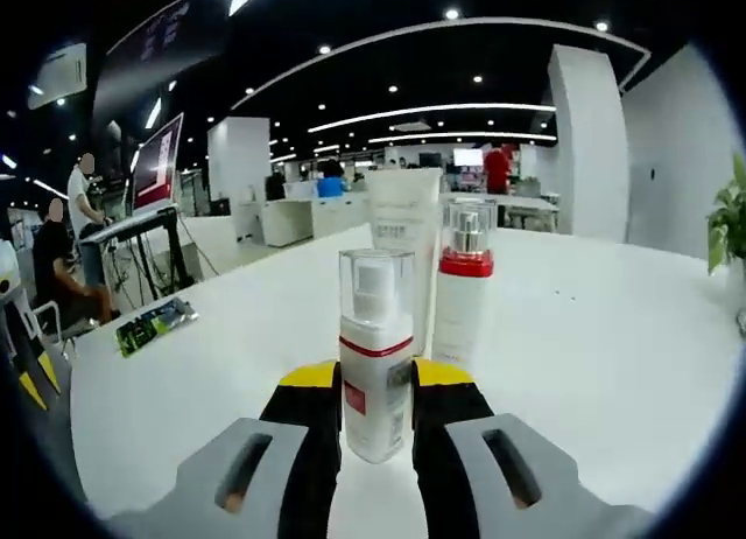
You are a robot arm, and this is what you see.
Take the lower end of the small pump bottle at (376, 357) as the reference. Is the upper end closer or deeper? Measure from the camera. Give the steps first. Ends: upper (377, 250); lower (375, 462)
Axis, lower to upper (right, down, forward): x=0.00, y=-0.99, z=-0.14
Result: closer
